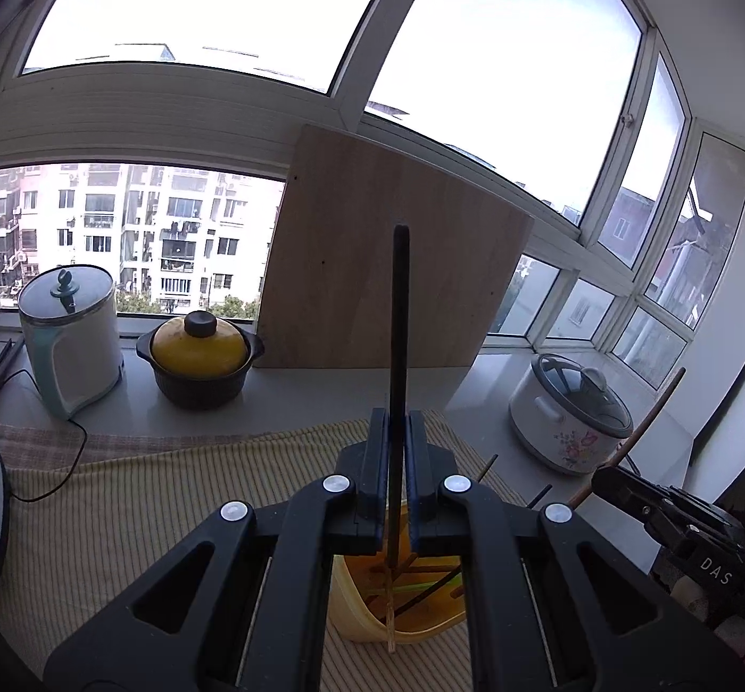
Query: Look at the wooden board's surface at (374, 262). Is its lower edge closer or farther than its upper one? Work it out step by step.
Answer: Normal (right, down, forward): x=0.43, y=0.52, z=-0.74
Result: farther
